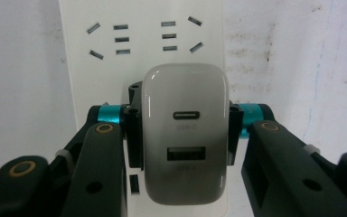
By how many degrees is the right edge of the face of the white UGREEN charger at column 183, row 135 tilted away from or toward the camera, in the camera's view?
6 degrees away

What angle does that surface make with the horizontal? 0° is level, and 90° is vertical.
4 degrees

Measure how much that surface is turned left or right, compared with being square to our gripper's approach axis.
1 degree left

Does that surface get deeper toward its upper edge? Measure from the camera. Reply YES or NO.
NO

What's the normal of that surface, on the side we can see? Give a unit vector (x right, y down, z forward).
(0.05, 0.10, -0.99)

